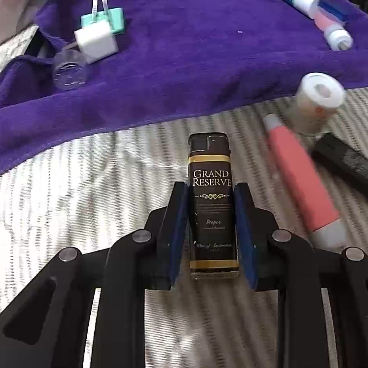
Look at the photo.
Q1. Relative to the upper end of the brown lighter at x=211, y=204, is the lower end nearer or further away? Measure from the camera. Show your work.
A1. Ends: lower x=215, y=276; upper x=207, y=132
Axis, upper to lower (right, down, forward): (0.00, 0.94, -0.35)
Result: Nearer.

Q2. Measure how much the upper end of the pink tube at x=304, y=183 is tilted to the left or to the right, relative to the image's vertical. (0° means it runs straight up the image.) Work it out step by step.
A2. Ends: upper x=268, y=114; lower x=336, y=253
Result: 26° to the left.

